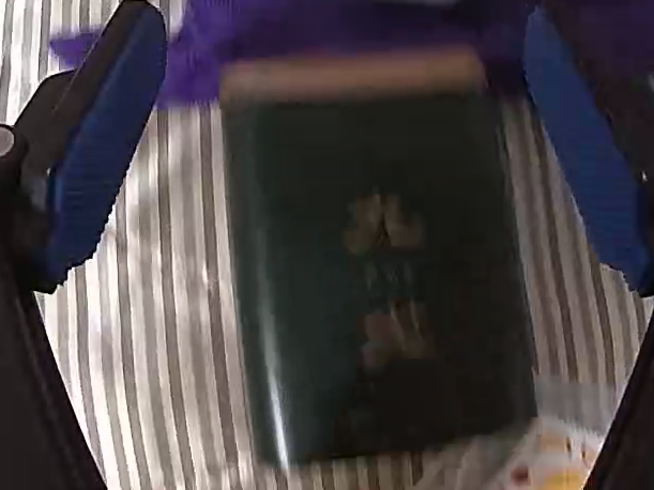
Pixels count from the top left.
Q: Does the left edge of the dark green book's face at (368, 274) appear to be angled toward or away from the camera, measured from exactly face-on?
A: Toward
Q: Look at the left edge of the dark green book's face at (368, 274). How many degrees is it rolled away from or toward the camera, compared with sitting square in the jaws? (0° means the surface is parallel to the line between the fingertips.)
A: Toward by 7 degrees
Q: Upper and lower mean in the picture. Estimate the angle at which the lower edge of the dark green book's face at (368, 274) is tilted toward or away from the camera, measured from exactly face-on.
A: Away by 3 degrees
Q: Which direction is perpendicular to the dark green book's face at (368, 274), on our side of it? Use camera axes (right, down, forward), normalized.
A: [0.11, 0.01, -0.99]
